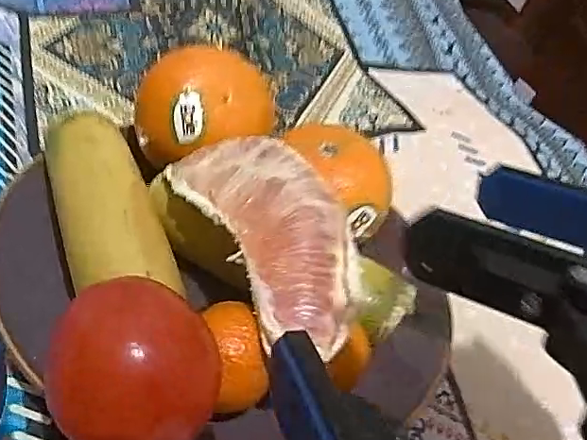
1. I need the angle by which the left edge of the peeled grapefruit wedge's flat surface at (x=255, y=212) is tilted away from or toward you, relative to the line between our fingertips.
19° away
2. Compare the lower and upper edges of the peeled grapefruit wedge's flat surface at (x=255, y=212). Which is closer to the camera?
lower
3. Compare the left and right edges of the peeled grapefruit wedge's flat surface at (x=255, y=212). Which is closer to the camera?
right
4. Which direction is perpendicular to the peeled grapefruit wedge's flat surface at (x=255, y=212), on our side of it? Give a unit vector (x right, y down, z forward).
(-0.13, -0.64, -0.76)
